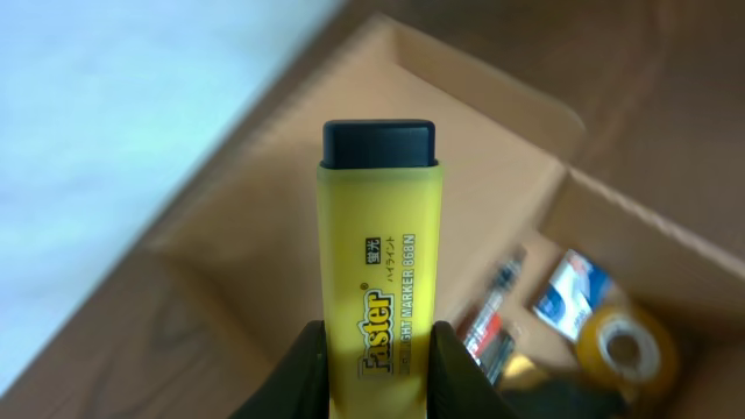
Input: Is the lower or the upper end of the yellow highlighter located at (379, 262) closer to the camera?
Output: the upper end
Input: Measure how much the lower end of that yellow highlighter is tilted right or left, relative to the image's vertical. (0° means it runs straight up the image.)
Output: 1 deg left
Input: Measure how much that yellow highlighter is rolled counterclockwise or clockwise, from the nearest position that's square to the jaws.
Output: 0 deg
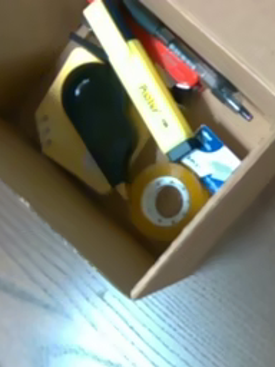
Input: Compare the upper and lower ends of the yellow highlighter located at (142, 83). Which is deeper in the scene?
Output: the upper end
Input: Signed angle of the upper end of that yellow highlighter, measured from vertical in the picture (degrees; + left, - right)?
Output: 31
